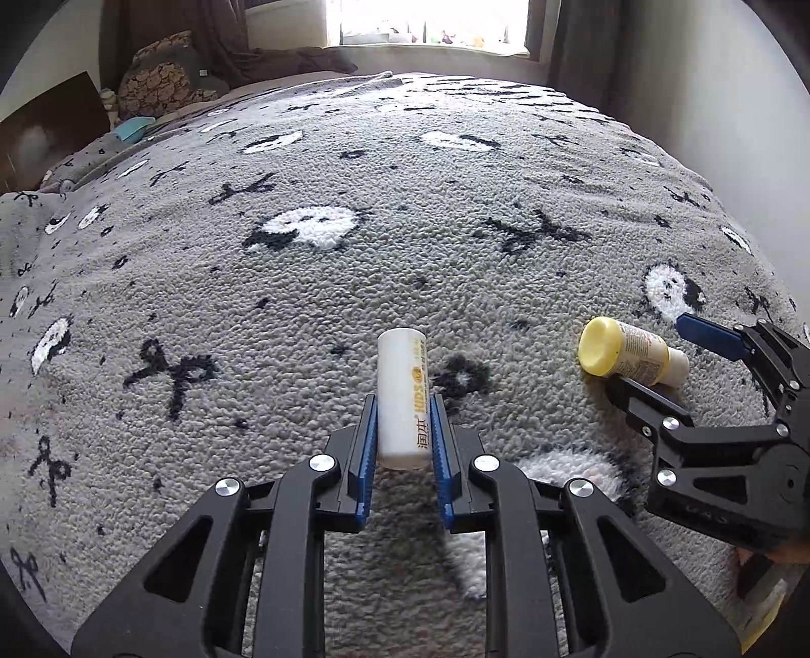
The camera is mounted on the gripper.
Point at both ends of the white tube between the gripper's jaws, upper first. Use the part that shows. (398,328) and (408,469)
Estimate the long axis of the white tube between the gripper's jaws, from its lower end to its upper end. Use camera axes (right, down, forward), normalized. [-0.06, -0.77, 0.63]
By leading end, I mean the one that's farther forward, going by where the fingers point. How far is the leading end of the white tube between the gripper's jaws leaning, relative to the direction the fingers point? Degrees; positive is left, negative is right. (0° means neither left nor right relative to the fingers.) 4
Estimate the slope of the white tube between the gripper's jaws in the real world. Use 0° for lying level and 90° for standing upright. 4 degrees.
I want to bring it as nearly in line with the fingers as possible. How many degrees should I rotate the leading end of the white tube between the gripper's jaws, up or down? Turn it down by 35 degrees.
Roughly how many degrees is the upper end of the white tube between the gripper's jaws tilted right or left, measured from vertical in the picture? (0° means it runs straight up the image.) Left by 4 degrees.
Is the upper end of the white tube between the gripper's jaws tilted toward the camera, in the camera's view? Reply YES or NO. NO
